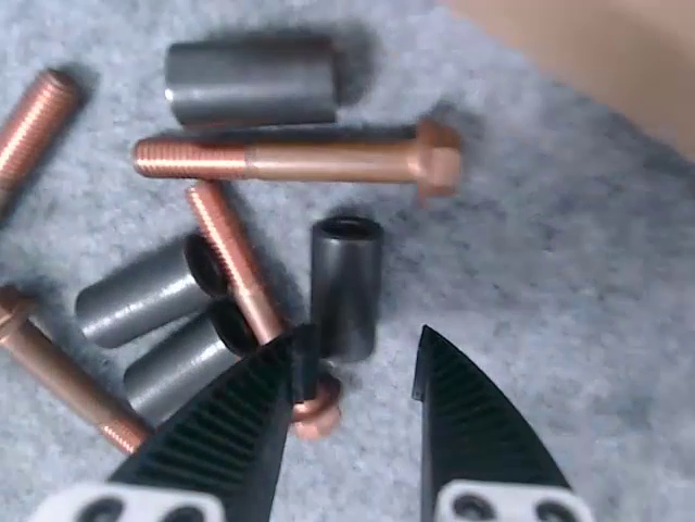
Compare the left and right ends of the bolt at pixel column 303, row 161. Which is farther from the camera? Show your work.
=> Ends: right column 461, row 161; left column 134, row 161
Axis, left to right (right, down, forward): (0.99, 0.02, -0.11)
Result: The left end.
